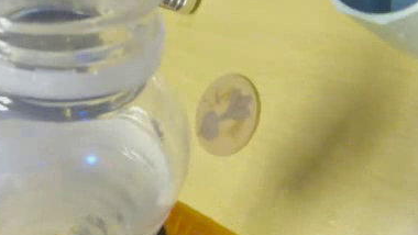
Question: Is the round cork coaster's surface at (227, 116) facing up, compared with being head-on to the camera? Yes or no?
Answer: Yes.

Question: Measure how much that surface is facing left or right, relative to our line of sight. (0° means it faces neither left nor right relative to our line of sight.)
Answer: Left by 45 degrees.

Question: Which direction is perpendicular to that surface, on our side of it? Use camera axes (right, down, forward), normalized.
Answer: (-0.74, -0.14, -0.66)

